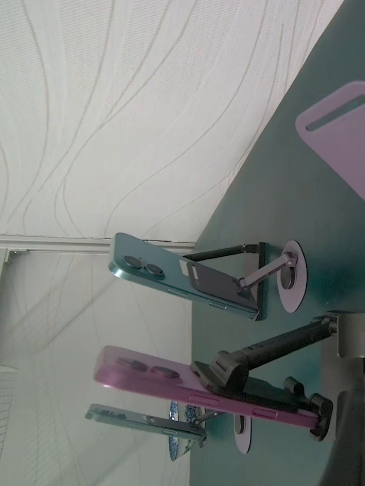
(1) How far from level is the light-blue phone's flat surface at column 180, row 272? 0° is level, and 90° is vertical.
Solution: 67 deg
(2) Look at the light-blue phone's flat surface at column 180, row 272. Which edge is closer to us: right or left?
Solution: left
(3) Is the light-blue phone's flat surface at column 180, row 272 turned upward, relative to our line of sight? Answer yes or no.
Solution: yes
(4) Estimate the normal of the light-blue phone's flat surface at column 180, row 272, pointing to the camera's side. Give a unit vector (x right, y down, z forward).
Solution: (0.50, -0.79, -0.35)
